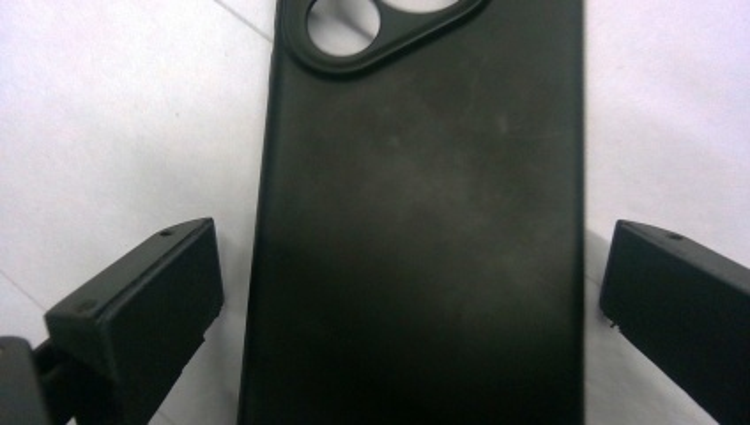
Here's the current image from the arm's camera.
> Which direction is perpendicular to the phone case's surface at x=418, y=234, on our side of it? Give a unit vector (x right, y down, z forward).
(-0.03, -0.07, -1.00)
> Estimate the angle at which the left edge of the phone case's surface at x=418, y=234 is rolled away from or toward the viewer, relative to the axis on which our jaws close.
2° away from the viewer
